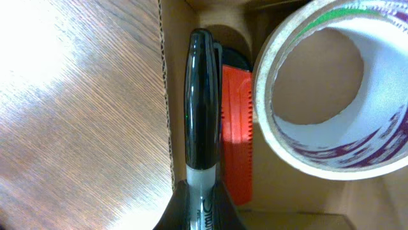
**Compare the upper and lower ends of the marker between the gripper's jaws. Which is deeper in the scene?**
The lower end

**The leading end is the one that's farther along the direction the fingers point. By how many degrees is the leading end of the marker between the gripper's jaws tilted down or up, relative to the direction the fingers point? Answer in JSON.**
{"direction": "up", "degrees": 74}

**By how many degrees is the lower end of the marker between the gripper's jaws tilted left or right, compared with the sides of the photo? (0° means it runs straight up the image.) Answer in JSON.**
{"direction": "none", "degrees": 0}

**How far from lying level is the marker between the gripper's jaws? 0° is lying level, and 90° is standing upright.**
10°

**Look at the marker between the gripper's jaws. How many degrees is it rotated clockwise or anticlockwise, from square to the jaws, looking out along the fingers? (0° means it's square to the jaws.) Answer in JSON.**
{"direction": "none", "degrees": 0}

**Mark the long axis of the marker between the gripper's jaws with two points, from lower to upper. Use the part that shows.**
(201, 229) and (202, 29)

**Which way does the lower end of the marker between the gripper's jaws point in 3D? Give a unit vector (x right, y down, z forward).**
[-0.01, 0.99, 0.16]

